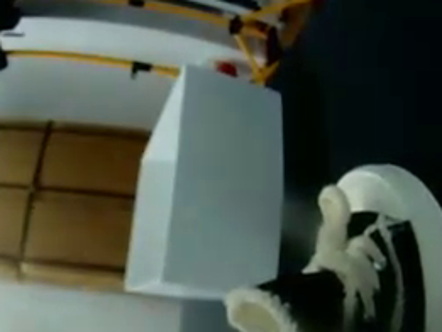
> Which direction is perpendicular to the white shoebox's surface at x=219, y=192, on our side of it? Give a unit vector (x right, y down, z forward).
[0.37, -0.34, -0.86]
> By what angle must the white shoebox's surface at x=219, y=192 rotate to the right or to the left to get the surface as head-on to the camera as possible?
Turn it 23 degrees to the left.
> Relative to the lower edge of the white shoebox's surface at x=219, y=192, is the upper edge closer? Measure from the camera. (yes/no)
No.
